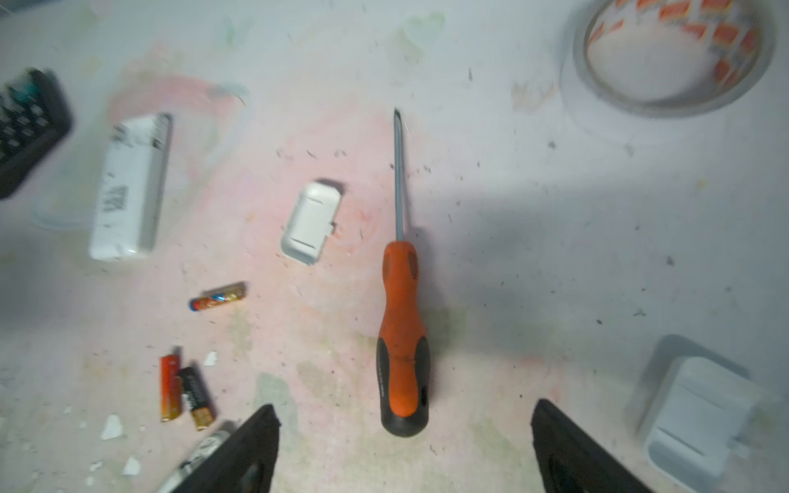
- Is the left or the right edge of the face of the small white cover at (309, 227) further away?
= the left edge
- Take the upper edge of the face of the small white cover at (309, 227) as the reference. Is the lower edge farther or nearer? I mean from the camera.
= nearer
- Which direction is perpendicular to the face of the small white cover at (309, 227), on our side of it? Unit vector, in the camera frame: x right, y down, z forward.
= x=-0.23, y=-0.21, z=-0.95
